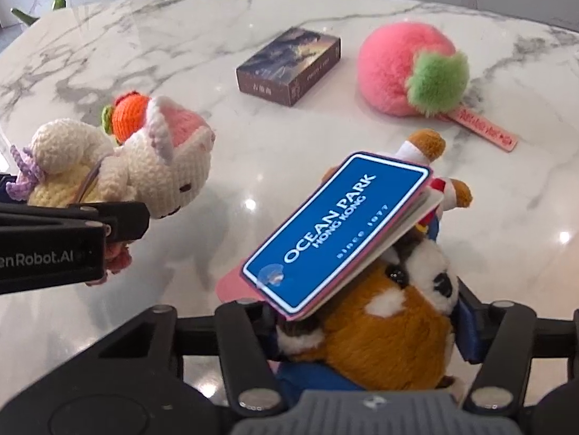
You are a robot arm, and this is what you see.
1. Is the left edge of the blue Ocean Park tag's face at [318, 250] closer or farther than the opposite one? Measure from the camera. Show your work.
Normal (right, down, forward): (-0.49, -0.63, -0.60)
Result: farther
